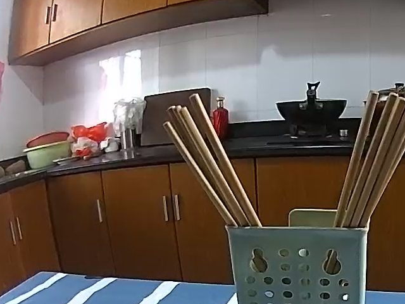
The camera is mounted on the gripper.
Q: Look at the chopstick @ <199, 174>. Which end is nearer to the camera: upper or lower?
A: upper
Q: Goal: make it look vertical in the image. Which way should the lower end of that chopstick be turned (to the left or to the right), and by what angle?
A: turn it left by 33°
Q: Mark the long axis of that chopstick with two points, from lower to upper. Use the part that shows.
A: <234, 227> and <166, 121>
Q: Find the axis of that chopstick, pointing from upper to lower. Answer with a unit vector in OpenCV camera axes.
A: x=0.53, y=0.83, z=0.19
